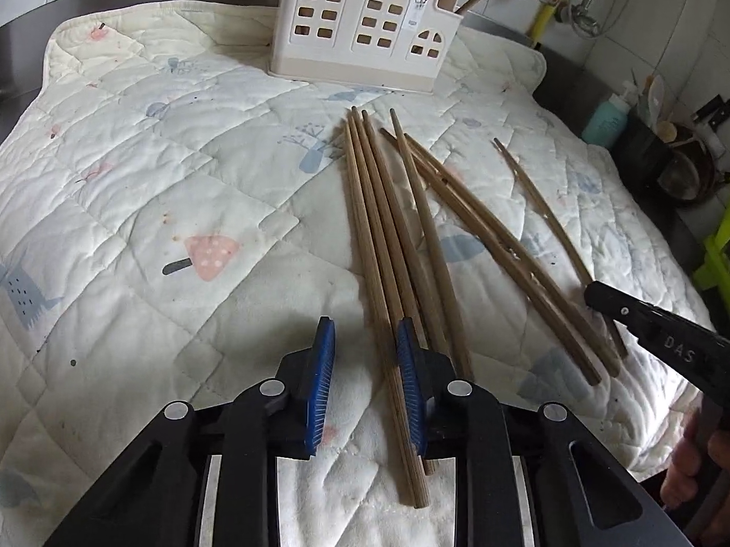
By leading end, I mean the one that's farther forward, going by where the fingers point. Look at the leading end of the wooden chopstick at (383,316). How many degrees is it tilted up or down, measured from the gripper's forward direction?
Up by 37 degrees
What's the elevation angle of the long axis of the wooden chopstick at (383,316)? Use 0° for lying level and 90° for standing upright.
1 degree
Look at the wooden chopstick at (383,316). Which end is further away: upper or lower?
Upper
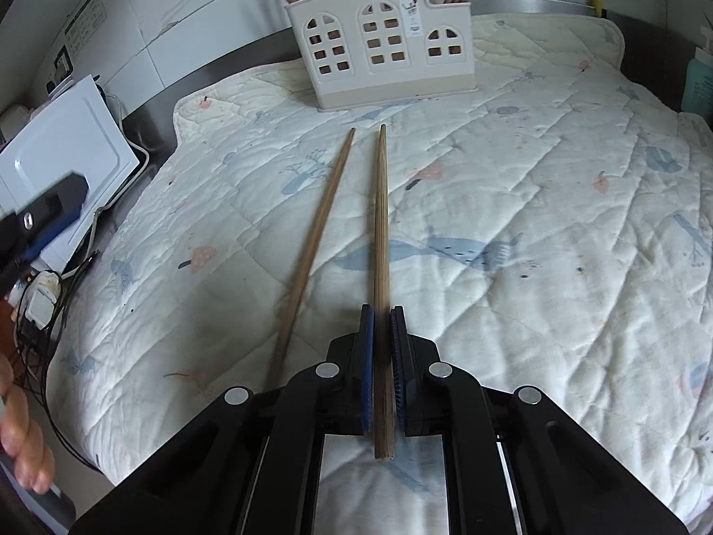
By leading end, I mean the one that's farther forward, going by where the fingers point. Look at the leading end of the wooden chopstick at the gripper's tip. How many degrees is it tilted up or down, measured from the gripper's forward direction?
Up by 33 degrees
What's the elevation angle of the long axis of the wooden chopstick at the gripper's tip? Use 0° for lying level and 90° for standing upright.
0 degrees
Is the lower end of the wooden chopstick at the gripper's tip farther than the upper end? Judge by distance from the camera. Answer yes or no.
No
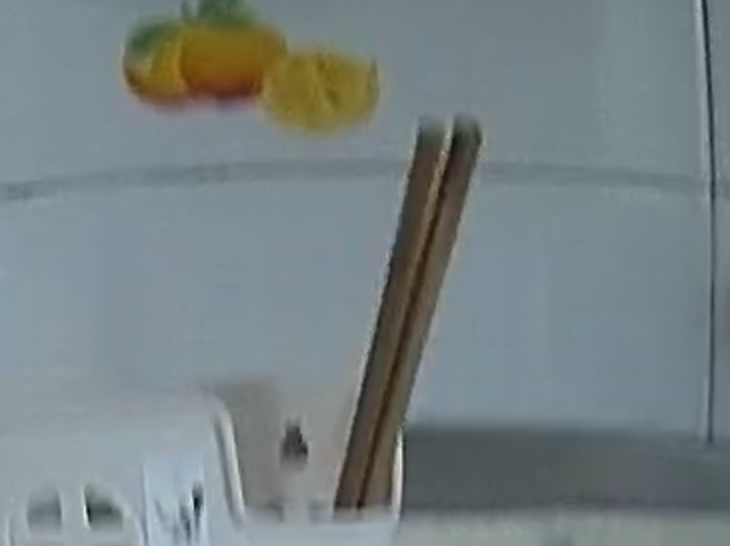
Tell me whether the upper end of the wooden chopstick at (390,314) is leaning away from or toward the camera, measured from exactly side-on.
Toward
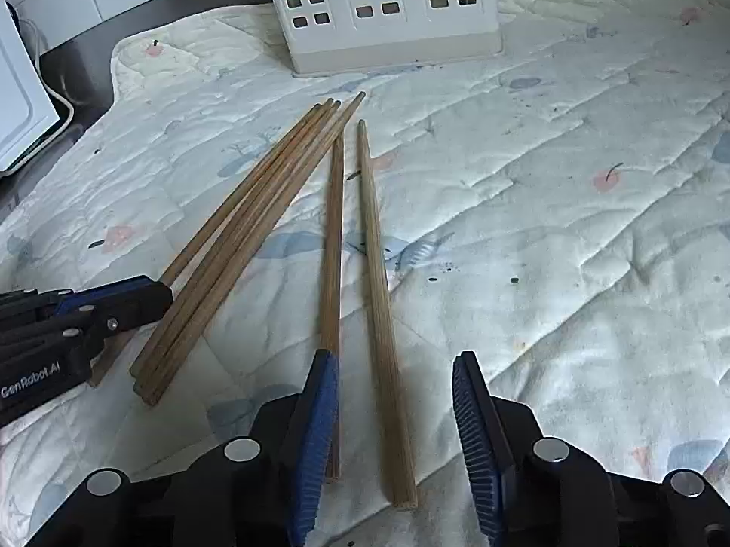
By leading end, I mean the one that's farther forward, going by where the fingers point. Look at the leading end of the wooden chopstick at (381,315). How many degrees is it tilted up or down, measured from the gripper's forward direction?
Up by 27 degrees
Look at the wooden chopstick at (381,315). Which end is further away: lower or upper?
Upper
